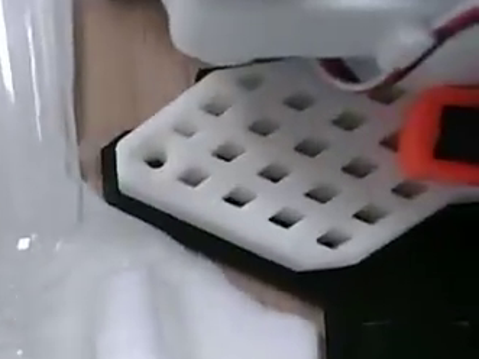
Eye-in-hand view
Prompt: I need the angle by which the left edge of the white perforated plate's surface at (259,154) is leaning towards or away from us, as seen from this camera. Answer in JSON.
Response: {"direction": "towards", "degrees": 6}

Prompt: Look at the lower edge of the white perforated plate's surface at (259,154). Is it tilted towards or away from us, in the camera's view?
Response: Towards

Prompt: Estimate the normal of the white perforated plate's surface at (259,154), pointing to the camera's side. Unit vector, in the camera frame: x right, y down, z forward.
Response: (0.07, -0.13, -0.99)

